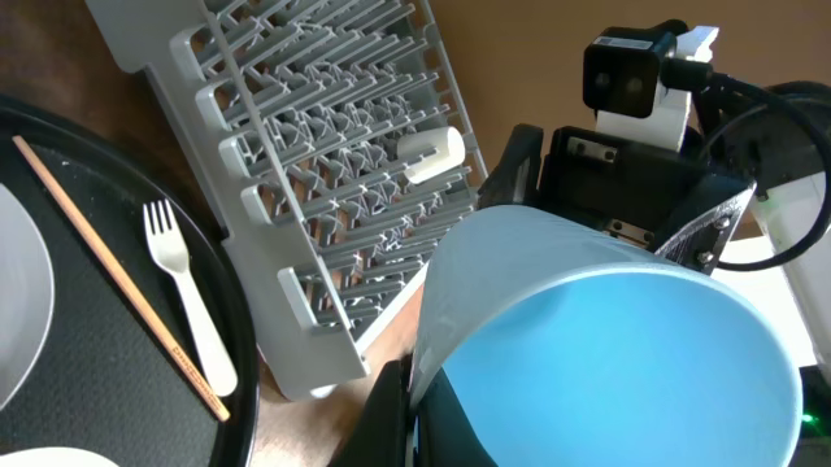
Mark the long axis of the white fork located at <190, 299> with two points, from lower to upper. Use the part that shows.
<230, 393> and <150, 203>
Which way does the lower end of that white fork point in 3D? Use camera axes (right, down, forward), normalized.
x=0.32, y=0.94, z=0.13
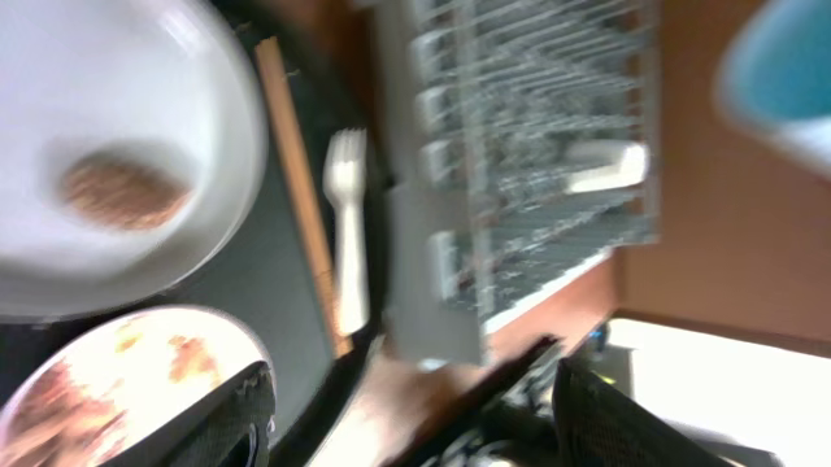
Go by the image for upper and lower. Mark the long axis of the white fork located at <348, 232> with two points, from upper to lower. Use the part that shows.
<343, 130> and <354, 334>
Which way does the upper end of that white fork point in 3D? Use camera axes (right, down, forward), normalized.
x=-0.04, y=-1.00, z=-0.08
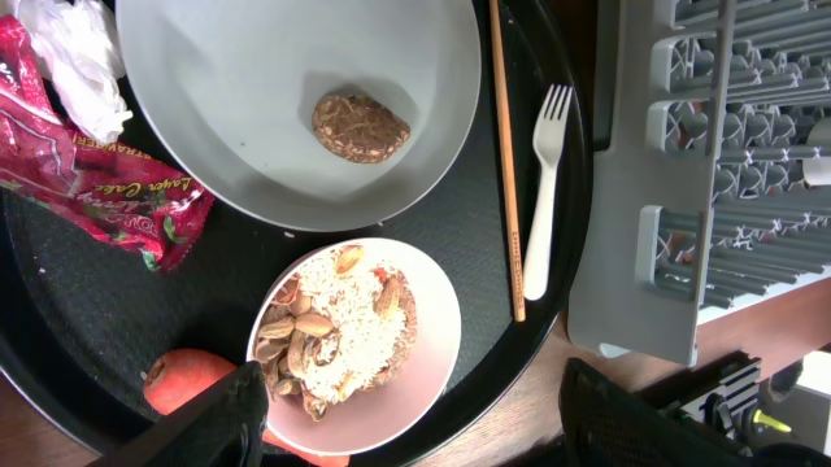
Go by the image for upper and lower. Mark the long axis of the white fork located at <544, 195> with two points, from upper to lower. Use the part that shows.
<555, 85> and <534, 299>
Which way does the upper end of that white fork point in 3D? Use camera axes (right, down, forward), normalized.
x=0.06, y=-0.99, z=-0.14
